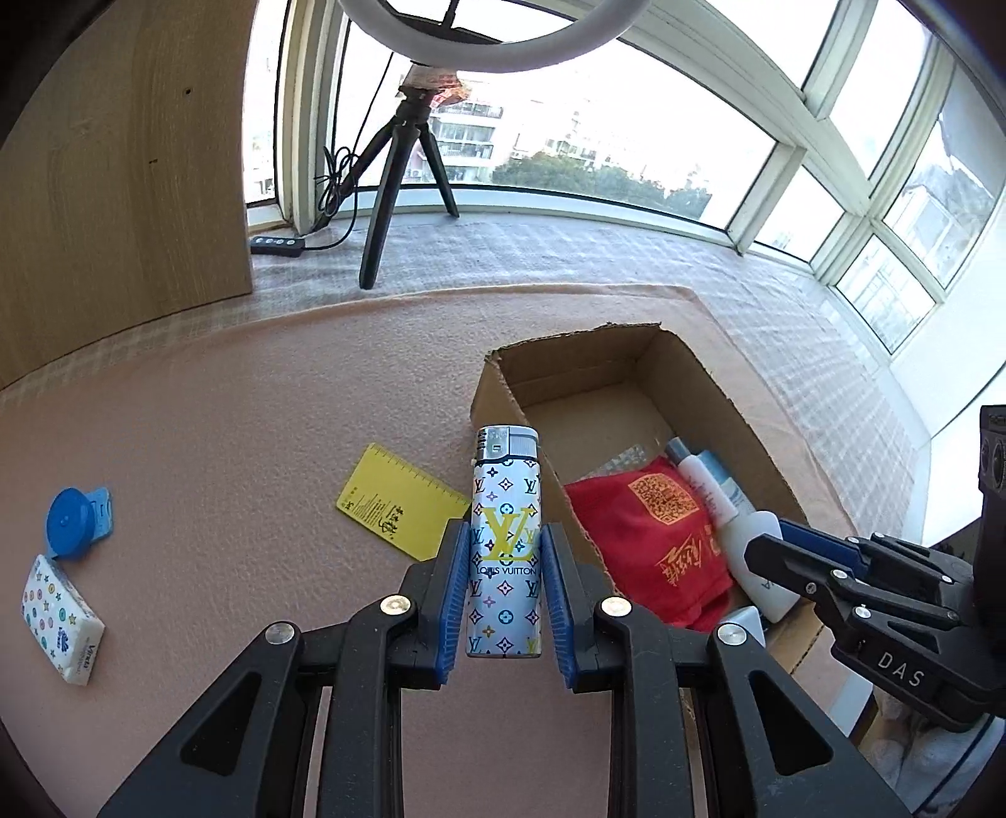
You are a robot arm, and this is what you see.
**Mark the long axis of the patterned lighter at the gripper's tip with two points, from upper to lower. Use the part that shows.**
column 506, row 425 and column 502, row 657

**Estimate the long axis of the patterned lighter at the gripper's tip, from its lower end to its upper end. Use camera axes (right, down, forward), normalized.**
(0.02, -0.85, 0.52)

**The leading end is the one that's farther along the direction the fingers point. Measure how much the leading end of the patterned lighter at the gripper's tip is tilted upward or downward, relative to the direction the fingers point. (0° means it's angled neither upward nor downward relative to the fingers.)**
Upward by 46°

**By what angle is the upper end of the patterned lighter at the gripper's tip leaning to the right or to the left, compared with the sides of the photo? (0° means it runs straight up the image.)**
To the right by 1°

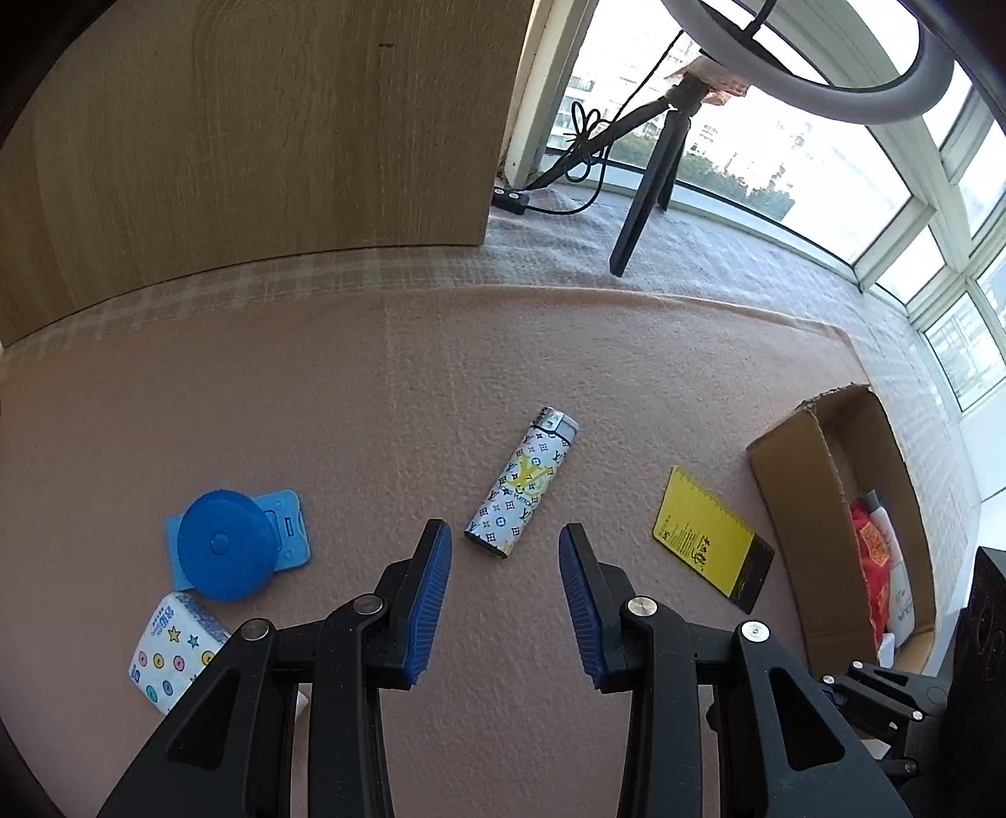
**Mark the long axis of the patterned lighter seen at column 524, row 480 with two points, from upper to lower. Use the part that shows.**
column 564, row 413 and column 483, row 547

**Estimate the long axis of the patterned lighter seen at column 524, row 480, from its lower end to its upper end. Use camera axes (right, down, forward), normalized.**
(0.49, -0.69, 0.53)

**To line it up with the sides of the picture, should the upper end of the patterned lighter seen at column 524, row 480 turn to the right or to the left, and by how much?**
Turn it to the left by 31°

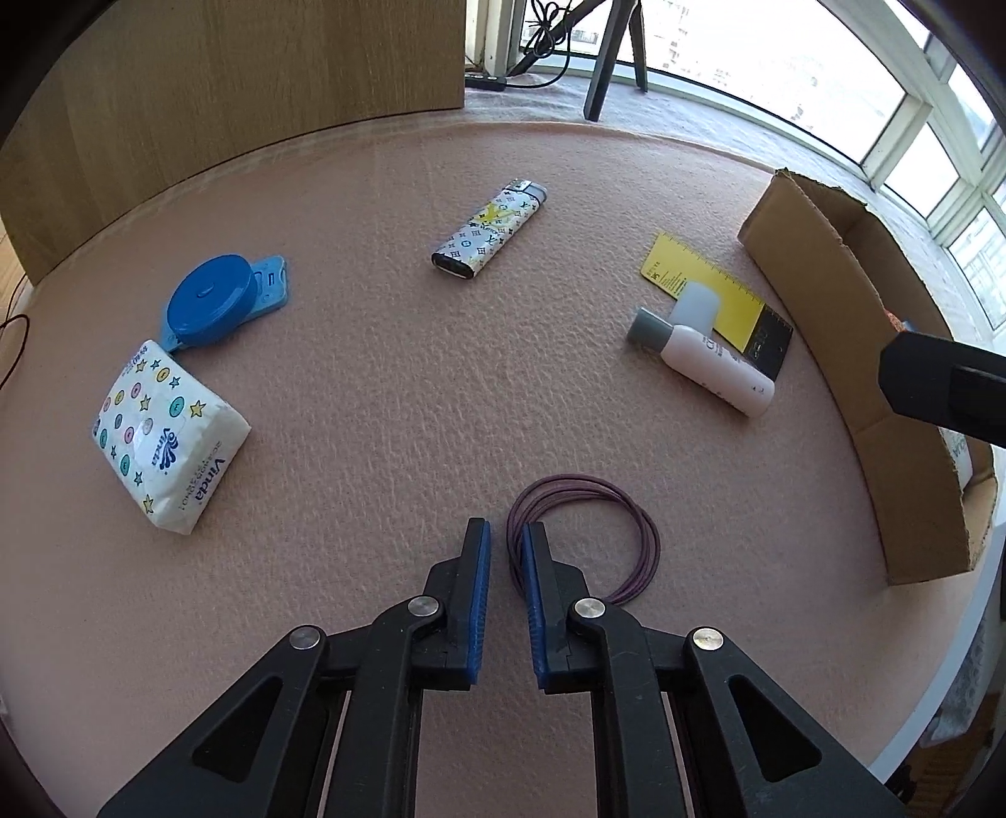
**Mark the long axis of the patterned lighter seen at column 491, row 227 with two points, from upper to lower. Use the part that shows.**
column 538, row 181 and column 445, row 275

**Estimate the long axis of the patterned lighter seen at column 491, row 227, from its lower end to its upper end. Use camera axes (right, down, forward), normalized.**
(0.48, -0.79, 0.39)

